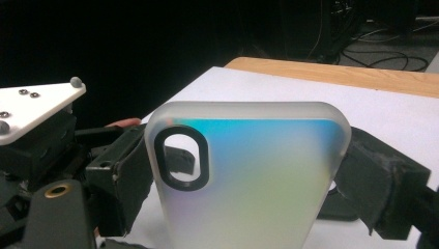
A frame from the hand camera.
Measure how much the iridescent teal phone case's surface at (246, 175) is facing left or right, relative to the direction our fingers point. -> left by 1°
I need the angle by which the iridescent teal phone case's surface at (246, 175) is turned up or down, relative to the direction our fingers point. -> down by 12°
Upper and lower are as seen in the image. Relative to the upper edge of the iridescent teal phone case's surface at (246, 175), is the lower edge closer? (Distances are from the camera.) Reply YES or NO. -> NO
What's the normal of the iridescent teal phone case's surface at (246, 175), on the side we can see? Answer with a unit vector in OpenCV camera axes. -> x=0.00, y=0.50, z=-0.87
